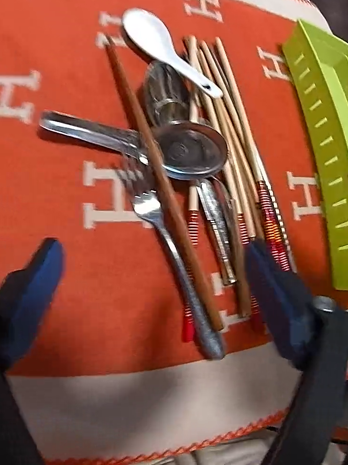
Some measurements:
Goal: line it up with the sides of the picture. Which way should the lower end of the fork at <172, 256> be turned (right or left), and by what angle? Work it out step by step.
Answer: Ends: lower <220, 359>; upper <124, 151>
Result: Turn it 25° left
